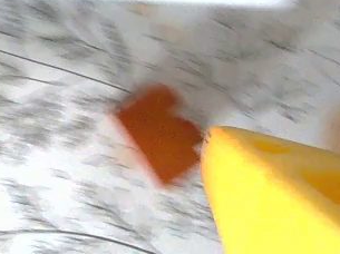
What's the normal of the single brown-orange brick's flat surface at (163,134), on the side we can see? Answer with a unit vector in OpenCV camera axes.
(0.16, 0.08, -0.98)

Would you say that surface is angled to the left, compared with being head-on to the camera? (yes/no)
no

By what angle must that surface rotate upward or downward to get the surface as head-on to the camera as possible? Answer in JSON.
{"turn": "up", "degrees": 5}

